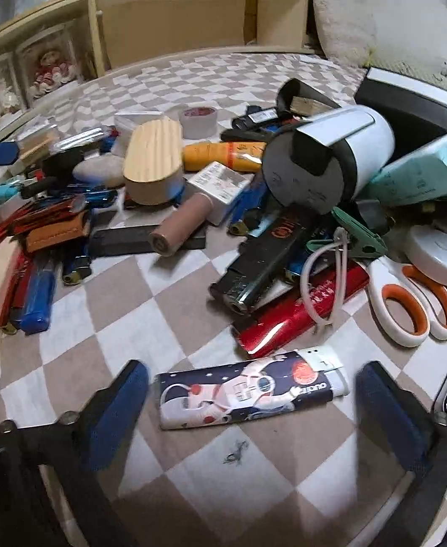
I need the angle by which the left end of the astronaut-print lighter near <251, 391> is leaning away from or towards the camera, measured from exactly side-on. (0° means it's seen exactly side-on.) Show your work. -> Ends: left <157, 405>; right <344, 369>
Axis, right to left (right, down, forward): x=-0.99, y=0.15, z=-0.03
Result: 4 degrees towards.
